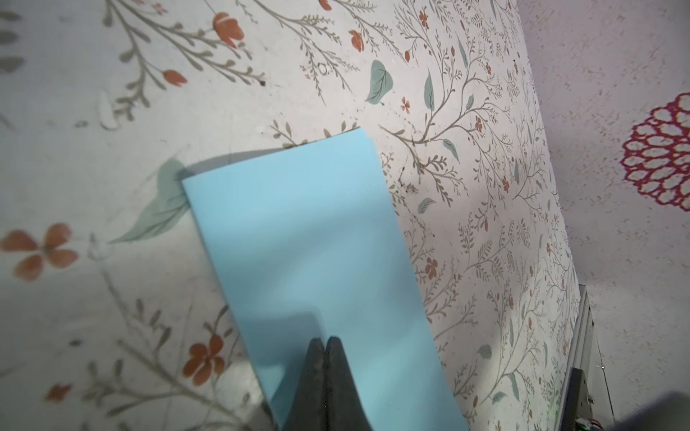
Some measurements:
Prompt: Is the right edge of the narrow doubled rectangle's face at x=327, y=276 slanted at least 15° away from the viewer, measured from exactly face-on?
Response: Yes.

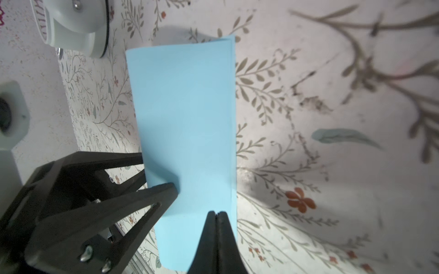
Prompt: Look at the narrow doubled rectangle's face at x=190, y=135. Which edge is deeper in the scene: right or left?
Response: Left.

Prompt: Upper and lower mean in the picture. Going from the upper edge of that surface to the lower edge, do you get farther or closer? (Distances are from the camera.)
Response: Farther.

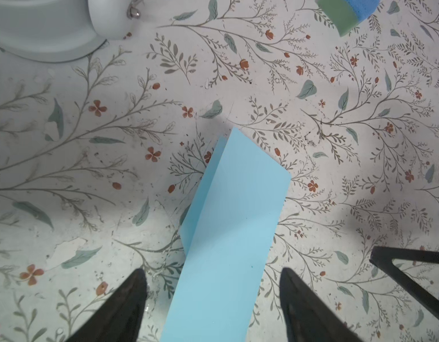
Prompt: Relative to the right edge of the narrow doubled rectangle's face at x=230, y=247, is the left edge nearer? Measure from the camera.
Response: Yes.

